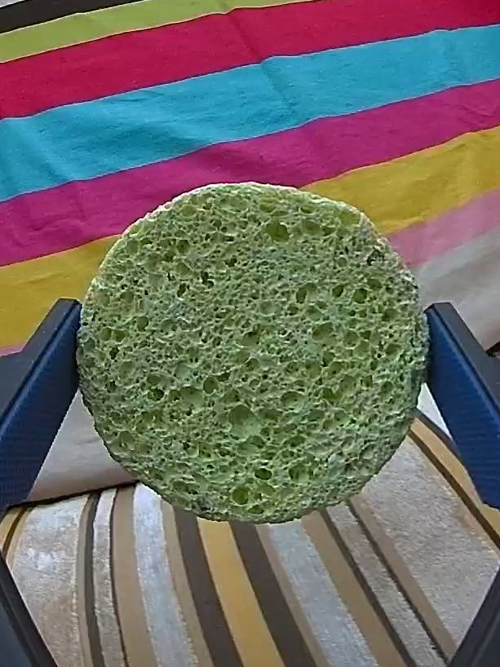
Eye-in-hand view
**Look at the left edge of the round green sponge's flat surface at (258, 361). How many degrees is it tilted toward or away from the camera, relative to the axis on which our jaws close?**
away from the camera by 1 deg

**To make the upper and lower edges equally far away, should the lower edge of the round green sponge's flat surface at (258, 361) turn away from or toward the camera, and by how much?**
0 deg

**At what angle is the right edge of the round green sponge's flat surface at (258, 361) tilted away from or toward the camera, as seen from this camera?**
0 deg

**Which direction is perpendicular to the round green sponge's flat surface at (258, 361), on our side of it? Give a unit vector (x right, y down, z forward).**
x=-0.01, y=-0.06, z=-1.00

